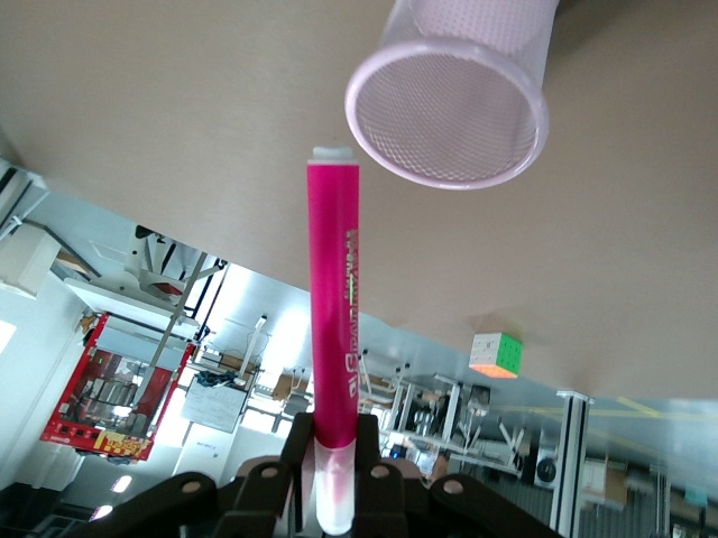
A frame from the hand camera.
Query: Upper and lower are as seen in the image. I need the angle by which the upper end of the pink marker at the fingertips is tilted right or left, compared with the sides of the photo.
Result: 1° left.
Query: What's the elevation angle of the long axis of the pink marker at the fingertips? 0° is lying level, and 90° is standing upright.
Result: 52°.
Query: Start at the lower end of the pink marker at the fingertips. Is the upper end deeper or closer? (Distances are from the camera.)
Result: Closer.
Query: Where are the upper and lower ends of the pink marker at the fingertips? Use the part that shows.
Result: (332, 148) and (339, 534)
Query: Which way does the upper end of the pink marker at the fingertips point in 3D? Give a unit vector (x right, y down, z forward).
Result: x=-0.01, y=-0.98, z=-0.22
